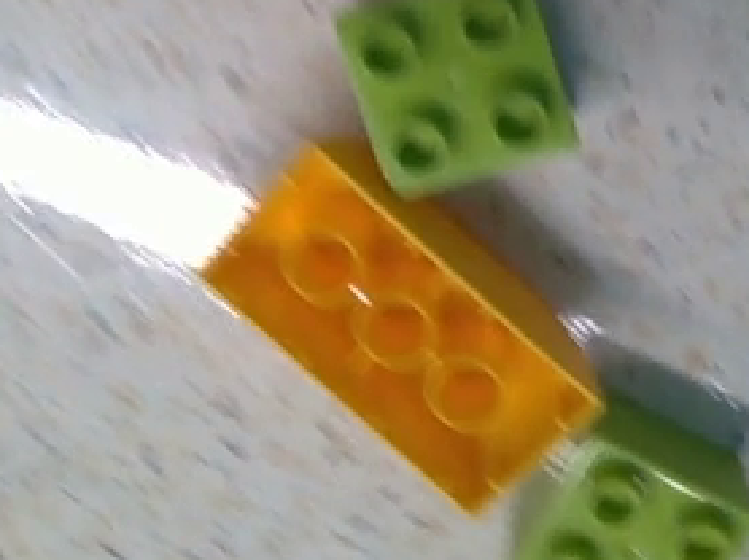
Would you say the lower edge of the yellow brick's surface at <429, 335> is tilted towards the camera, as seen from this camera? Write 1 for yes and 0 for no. 0
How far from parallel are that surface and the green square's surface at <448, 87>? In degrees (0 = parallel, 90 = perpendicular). 2°
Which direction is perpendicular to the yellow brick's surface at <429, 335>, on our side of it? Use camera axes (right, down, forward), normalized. x=-0.17, y=0.36, z=-0.92
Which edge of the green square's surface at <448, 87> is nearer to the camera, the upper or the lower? the upper edge
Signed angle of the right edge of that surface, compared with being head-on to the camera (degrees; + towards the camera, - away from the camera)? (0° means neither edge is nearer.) 6
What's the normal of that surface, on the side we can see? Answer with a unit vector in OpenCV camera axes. x=-0.17, y=0.33, z=-0.93
